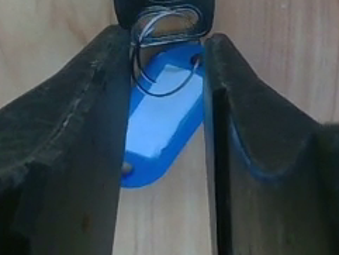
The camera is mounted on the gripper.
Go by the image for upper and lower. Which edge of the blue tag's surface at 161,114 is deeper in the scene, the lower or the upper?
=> lower
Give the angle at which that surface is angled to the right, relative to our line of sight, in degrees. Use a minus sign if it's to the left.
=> 7
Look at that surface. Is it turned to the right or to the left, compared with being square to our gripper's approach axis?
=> right
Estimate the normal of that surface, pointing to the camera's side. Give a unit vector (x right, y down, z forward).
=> (0.11, 0.63, -0.77)
